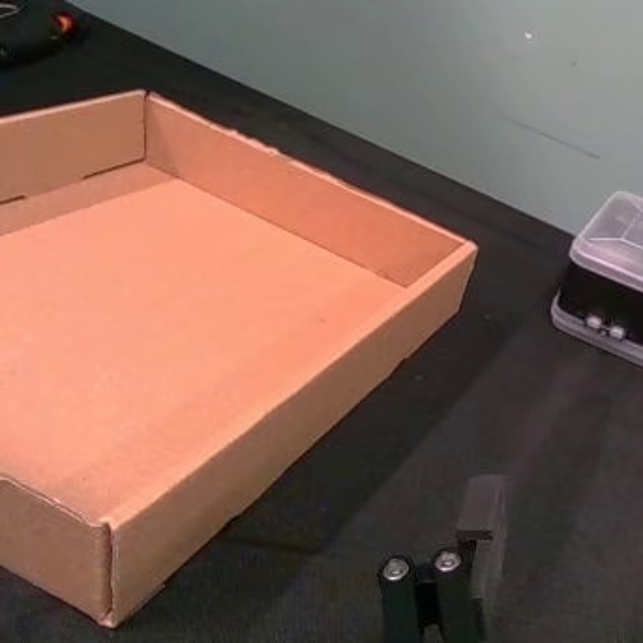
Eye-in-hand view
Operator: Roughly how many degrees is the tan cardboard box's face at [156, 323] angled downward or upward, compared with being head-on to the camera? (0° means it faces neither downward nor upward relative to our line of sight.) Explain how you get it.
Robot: Normal (right, down, forward): (0.12, -0.78, -0.61)
Result: 51° upward
